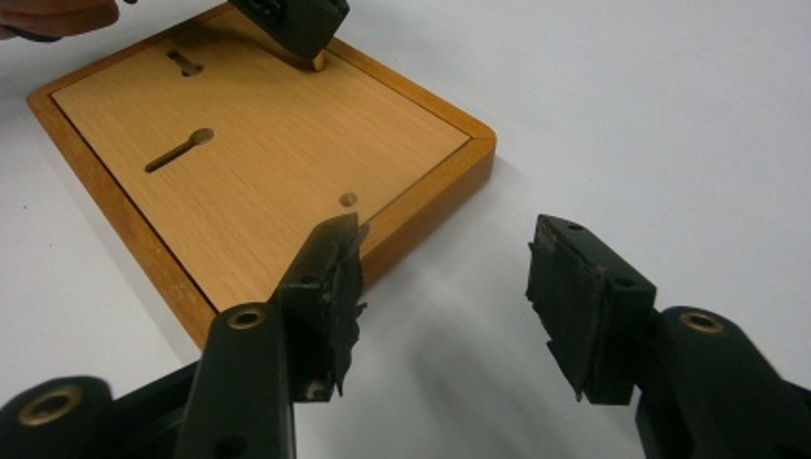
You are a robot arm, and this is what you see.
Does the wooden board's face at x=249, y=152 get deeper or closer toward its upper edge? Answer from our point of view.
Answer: deeper
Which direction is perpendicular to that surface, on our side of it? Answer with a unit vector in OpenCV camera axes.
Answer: [-0.05, -0.56, -0.83]
